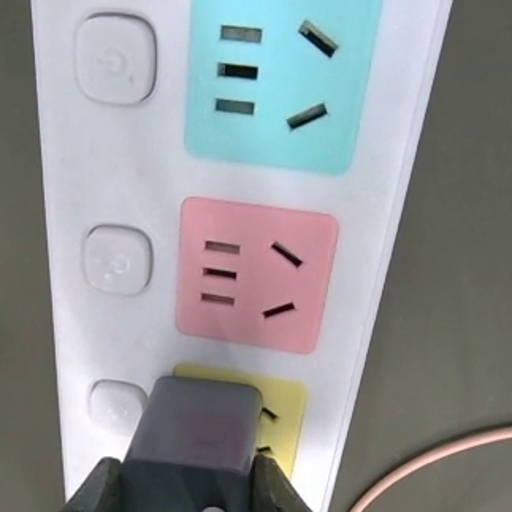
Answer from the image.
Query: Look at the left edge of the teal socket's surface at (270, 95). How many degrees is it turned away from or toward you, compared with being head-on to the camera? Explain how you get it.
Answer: Normal (right, down, forward): (-0.13, 0.35, -0.93)
Result: away from me by 7 degrees
